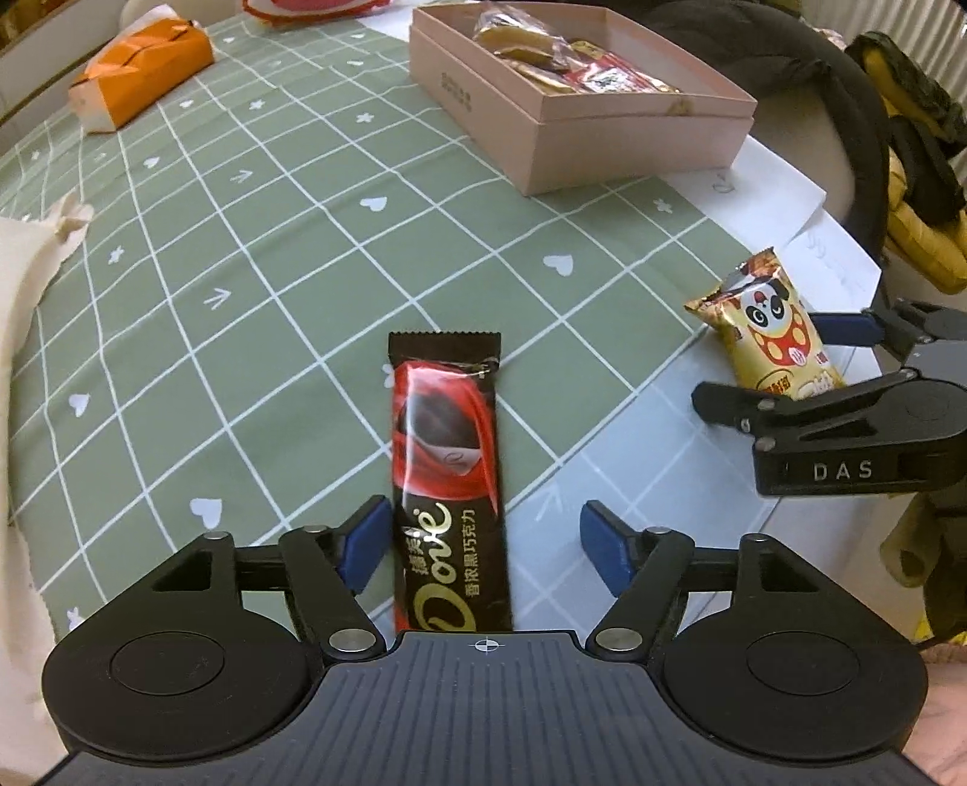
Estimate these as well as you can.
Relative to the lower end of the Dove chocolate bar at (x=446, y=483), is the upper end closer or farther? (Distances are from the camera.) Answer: Farther.
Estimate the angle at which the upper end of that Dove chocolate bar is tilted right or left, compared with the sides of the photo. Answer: 3 degrees left.
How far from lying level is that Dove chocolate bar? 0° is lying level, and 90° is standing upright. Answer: 0 degrees.
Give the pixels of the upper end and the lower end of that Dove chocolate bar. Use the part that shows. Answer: (x=439, y=331) and (x=456, y=634)
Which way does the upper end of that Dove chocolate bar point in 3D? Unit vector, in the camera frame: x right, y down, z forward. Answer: (-0.08, -0.90, 0.42)
